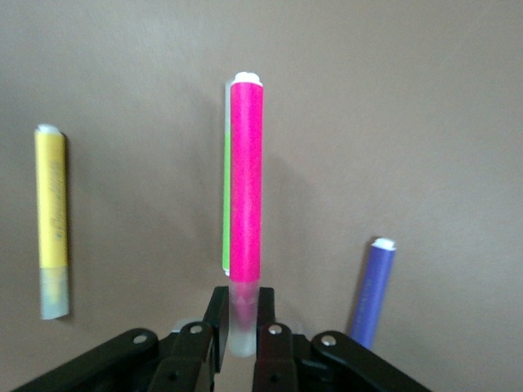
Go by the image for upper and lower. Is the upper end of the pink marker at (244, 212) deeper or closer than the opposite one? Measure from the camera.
Closer.
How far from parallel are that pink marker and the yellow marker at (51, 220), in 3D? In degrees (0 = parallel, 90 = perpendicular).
7 degrees.
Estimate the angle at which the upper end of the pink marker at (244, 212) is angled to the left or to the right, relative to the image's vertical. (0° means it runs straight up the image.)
1 degree right.
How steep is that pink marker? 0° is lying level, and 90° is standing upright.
8 degrees.
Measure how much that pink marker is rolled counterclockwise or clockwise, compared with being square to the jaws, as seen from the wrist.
2 degrees CW.
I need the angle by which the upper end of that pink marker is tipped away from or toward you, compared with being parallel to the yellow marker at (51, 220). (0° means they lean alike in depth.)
7 degrees toward.
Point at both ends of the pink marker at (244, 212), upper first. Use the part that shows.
(246, 72) and (243, 356)
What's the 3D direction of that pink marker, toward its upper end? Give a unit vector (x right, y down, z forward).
x=0.02, y=-0.99, z=-0.12
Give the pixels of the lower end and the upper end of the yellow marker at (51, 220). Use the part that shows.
(55, 318) and (48, 125)
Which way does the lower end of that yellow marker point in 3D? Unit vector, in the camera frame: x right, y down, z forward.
x=0.03, y=1.00, z=0.00
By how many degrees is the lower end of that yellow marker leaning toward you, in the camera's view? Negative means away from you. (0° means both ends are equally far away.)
-3
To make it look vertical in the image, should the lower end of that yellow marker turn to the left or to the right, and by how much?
Turn it 2 degrees left.
